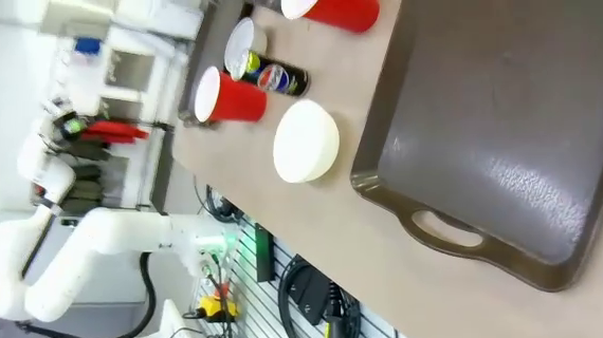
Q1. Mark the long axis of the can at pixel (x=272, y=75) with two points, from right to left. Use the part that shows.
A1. (x=308, y=87) and (x=236, y=63)

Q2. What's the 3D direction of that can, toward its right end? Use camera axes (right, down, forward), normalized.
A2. [0.79, 0.18, 0.59]

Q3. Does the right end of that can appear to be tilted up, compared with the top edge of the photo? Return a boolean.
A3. false

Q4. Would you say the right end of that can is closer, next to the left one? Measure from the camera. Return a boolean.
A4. false

